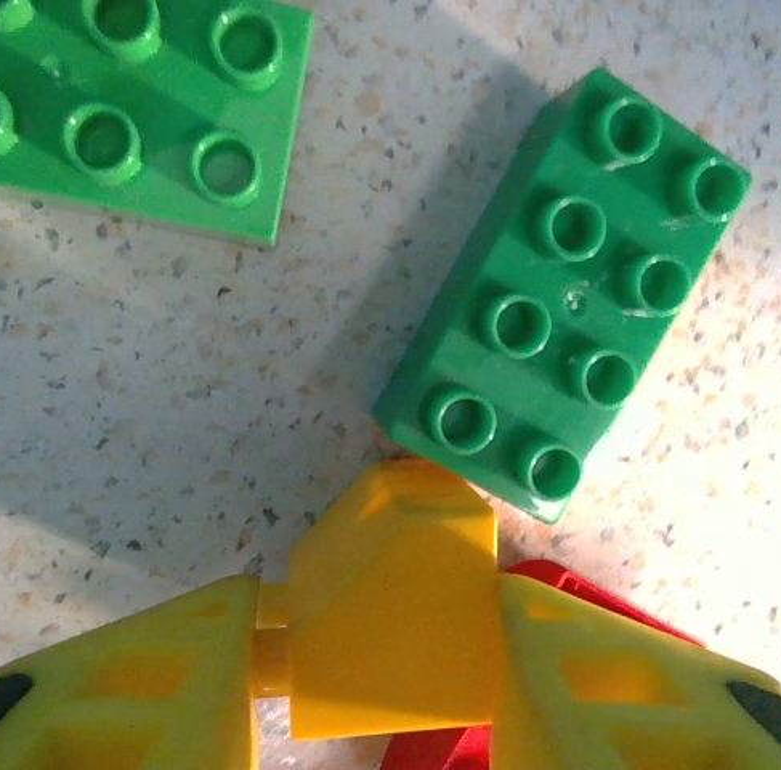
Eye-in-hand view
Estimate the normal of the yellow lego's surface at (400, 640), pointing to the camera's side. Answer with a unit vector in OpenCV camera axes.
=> (0.09, 0.04, -1.00)
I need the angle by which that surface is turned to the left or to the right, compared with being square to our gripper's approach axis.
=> 4° right
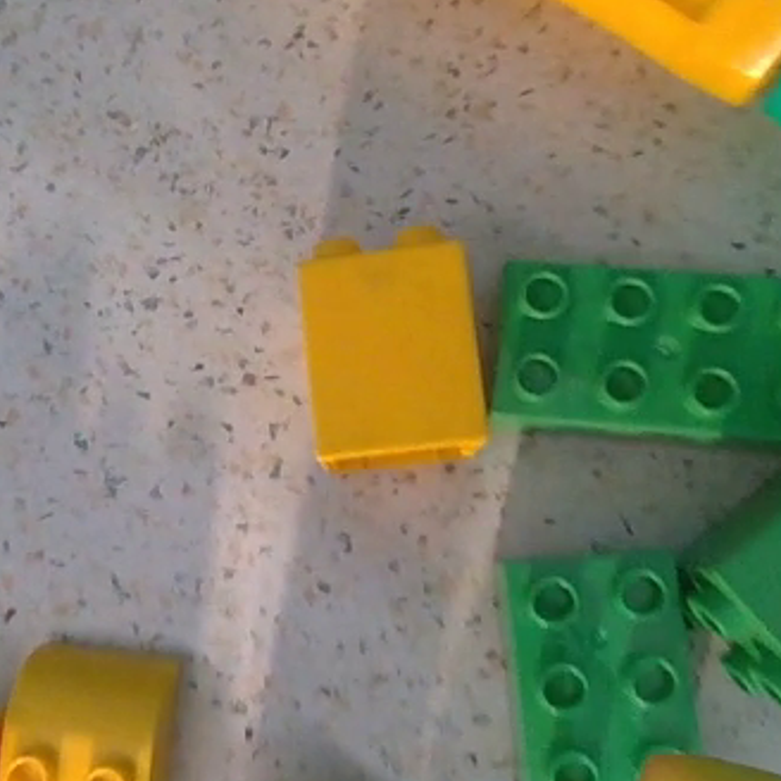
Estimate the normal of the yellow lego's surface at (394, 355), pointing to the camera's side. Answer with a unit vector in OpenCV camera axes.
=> (0.00, -0.17, -0.99)
